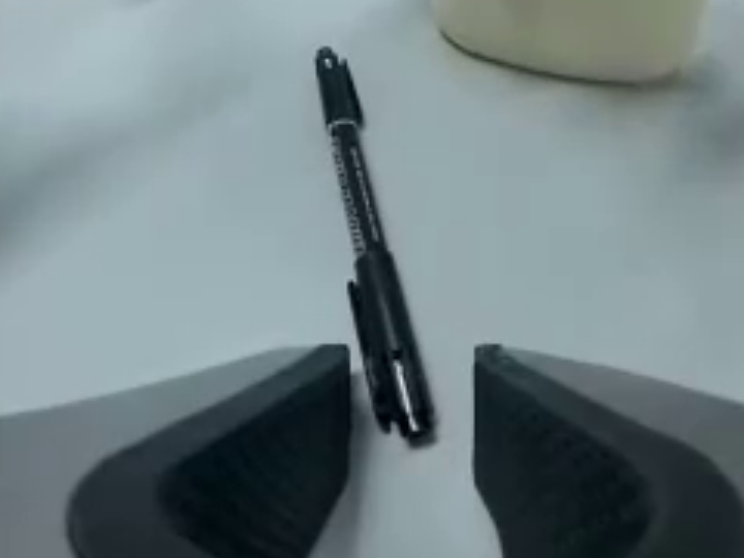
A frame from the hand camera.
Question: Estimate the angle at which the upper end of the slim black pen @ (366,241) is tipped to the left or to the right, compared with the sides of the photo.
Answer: left by 12 deg

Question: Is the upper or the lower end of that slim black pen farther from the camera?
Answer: upper

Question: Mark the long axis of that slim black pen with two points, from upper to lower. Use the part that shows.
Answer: (330,46) and (411,447)

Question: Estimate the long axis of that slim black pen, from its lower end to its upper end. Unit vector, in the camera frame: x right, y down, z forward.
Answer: (-0.18, -0.86, 0.47)

